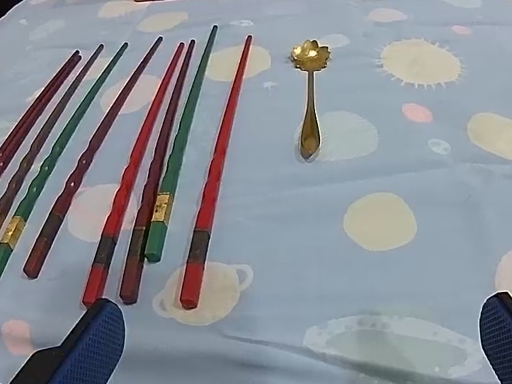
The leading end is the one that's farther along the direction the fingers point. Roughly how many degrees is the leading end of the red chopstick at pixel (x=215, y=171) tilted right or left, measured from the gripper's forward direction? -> 1° right
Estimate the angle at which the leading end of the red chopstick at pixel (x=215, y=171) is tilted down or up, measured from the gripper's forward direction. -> 30° up
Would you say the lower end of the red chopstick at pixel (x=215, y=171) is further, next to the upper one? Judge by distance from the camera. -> no
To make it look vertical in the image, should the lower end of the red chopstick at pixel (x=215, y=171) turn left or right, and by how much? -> turn it 13° right
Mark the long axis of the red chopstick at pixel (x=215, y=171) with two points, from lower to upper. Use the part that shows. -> (x=186, y=309) and (x=250, y=35)
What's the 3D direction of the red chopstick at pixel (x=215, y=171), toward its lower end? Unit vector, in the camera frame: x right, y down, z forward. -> [-0.09, 0.73, -0.68]
